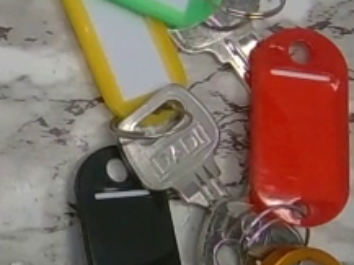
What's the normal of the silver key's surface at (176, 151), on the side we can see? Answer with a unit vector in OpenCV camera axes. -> x=0.53, y=-0.13, z=-0.84
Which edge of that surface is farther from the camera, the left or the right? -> the right edge
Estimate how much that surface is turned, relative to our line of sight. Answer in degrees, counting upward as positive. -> 7
